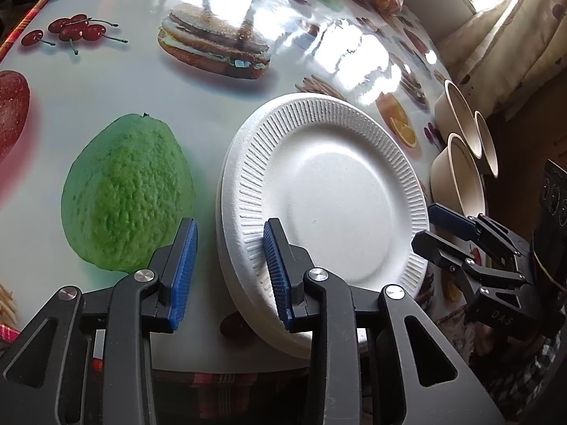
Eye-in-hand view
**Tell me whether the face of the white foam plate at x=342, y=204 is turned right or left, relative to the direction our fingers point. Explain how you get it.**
Normal (right, down, forward): [0.49, -0.19, -0.85]
Fingers: [-0.21, -0.45, 0.87]
Result: Right

